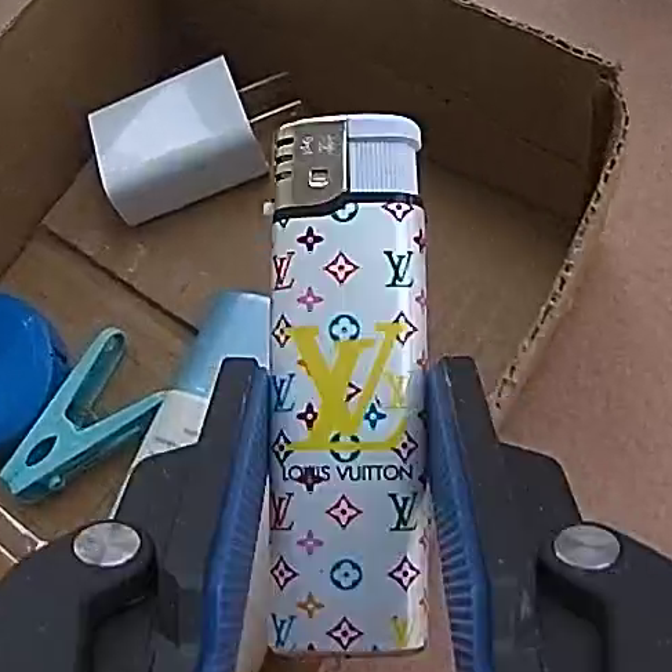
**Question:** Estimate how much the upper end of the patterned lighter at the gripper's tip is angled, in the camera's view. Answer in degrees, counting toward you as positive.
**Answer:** -1

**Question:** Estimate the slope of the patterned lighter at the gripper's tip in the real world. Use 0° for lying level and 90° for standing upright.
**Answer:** 17 degrees

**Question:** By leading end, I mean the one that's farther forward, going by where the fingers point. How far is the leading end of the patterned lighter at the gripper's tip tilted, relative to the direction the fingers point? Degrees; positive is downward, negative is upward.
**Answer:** -59

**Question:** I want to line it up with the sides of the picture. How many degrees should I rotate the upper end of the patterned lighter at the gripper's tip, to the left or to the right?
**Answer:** 0 degrees

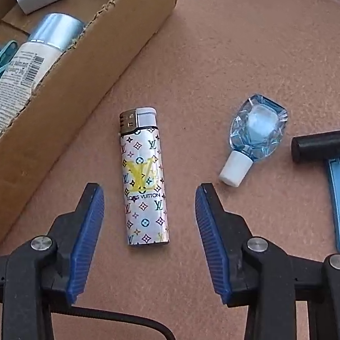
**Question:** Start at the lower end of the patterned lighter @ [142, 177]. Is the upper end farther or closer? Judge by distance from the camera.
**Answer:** farther

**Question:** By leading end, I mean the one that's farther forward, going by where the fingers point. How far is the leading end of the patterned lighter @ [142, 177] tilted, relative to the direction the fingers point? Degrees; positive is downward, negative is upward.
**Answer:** -50

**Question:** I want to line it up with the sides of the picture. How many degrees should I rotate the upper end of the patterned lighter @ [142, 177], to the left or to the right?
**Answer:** turn it right by 4 degrees

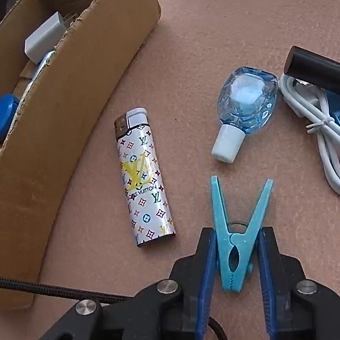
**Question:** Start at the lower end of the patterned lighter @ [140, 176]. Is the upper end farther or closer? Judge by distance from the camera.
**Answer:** farther

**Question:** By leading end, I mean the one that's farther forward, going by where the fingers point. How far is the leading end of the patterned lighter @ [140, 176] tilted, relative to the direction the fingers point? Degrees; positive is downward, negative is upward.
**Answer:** -54

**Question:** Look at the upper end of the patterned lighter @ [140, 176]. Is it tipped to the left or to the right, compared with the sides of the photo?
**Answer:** left

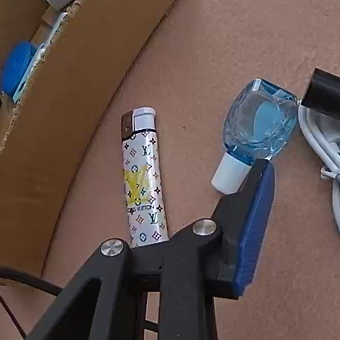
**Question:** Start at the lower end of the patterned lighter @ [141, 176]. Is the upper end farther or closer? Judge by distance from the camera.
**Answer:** farther

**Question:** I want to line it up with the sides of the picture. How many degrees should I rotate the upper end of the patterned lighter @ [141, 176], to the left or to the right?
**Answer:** turn it right by 4 degrees

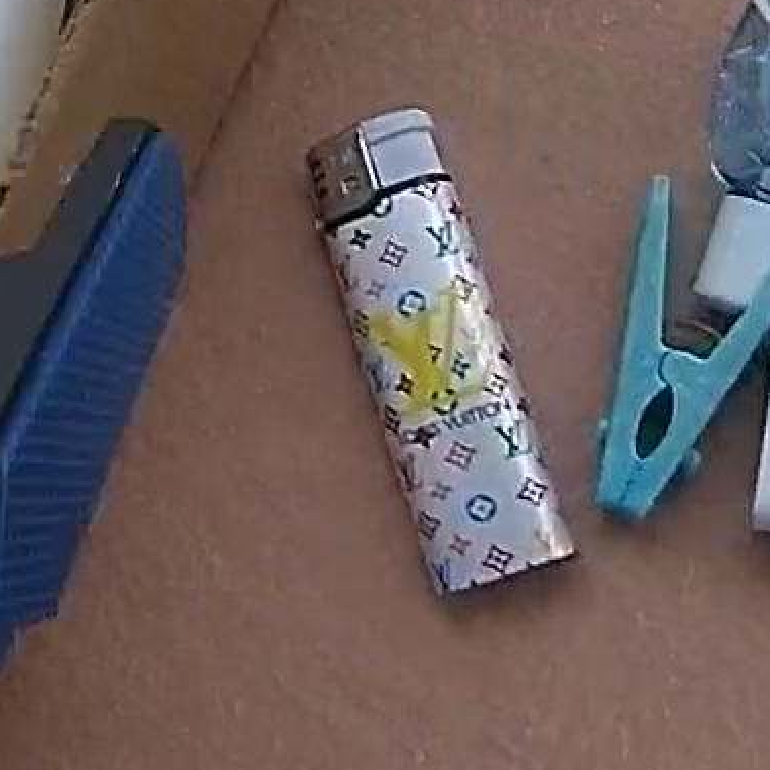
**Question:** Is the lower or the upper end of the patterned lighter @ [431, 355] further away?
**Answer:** upper

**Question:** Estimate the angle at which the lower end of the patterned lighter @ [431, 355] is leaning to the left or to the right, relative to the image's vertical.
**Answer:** right by 17 degrees

